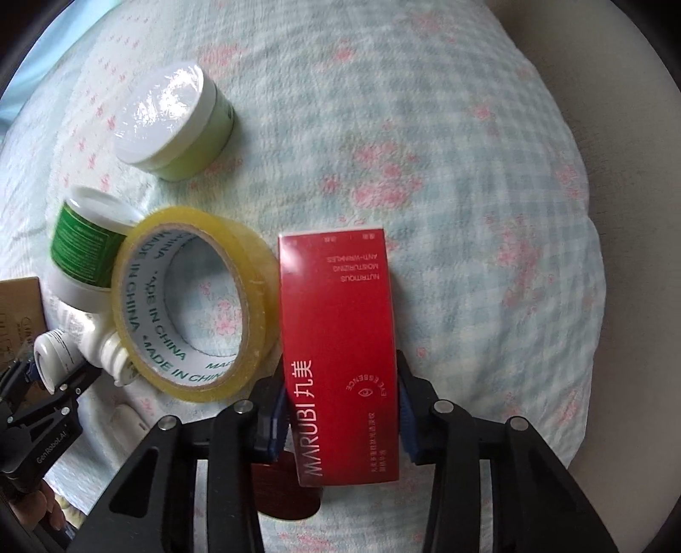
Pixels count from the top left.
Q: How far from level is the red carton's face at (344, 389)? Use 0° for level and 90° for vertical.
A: 13°
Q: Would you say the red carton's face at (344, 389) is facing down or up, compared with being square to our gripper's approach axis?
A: up
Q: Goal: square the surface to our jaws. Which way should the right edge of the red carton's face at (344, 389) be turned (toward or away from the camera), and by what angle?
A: 0°
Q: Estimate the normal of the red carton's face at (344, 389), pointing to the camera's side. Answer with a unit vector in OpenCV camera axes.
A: (-0.01, -0.17, -0.99)
